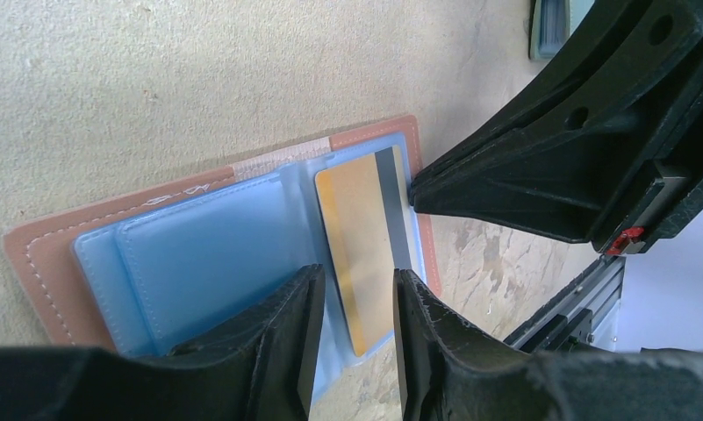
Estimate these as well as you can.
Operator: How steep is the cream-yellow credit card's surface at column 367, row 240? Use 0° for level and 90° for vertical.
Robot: 1°
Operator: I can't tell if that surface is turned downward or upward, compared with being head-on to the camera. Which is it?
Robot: downward
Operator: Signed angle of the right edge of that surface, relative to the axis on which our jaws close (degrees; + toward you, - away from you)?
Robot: -46
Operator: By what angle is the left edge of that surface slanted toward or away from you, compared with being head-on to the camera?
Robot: toward me by 46°
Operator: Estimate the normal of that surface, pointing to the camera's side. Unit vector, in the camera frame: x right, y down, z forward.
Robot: (0.68, 0.11, -0.72)
